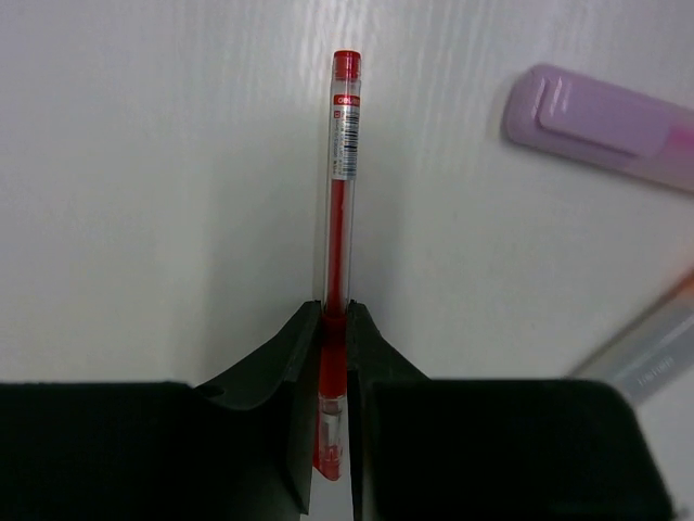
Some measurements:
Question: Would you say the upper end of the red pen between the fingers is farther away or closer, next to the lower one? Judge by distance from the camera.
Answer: closer

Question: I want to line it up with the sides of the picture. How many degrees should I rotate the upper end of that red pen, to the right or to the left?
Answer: turn it 2° left

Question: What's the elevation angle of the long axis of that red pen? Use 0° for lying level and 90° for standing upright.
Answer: 5°

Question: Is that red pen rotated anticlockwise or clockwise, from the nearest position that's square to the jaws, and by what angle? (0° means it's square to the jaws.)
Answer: 4° clockwise

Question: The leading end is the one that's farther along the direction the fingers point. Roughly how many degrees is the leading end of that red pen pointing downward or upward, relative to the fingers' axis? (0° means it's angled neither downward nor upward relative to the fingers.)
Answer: 50° up

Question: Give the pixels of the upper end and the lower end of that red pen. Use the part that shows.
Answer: (346,50) and (328,480)

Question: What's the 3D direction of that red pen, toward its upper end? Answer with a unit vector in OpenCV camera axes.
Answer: (0.04, -0.98, -0.17)

